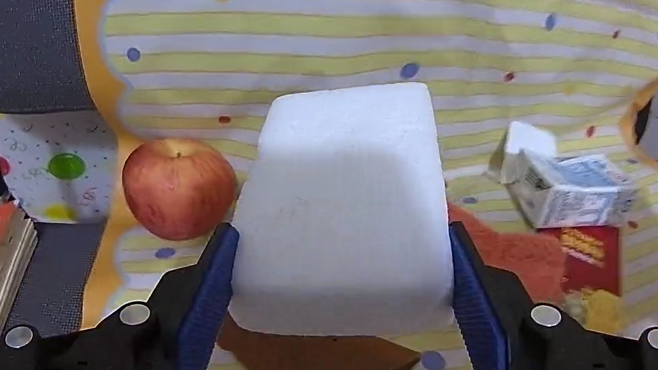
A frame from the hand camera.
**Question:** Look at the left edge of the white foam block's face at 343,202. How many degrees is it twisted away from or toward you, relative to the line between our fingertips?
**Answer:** 8 degrees away

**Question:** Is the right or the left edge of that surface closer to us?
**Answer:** right

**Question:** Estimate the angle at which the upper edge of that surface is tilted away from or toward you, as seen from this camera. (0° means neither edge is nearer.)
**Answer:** 42 degrees away

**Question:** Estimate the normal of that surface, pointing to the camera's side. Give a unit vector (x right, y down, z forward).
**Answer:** (-0.14, -0.70, -0.70)

